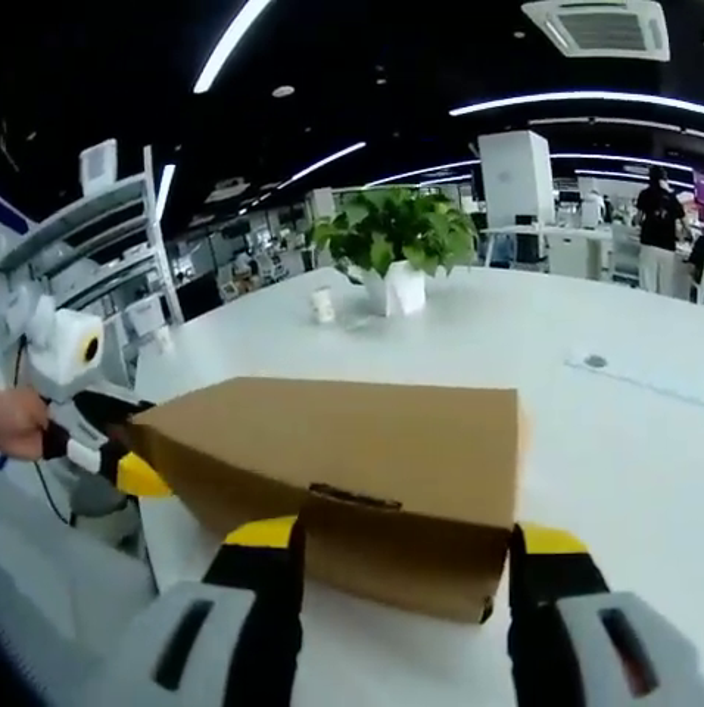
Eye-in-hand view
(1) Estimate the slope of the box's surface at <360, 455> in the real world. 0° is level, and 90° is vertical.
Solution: 11 degrees
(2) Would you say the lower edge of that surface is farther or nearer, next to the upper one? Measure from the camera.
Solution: Nearer
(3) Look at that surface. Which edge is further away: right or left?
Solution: The left edge
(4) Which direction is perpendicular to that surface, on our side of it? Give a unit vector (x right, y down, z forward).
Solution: [-0.12, -0.96, -0.24]
